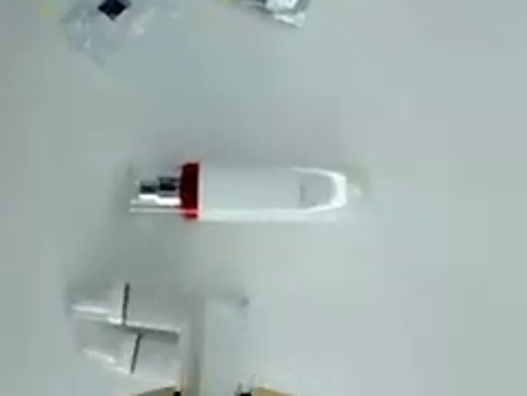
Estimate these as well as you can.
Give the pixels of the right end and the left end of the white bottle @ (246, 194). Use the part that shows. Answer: (359, 194) and (132, 194)
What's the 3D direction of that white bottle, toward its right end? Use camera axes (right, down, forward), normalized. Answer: x=0.99, y=0.00, z=0.11
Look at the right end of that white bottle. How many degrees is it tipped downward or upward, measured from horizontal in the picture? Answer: 0°
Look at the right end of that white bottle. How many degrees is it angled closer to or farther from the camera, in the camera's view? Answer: Farther from the camera by 5°
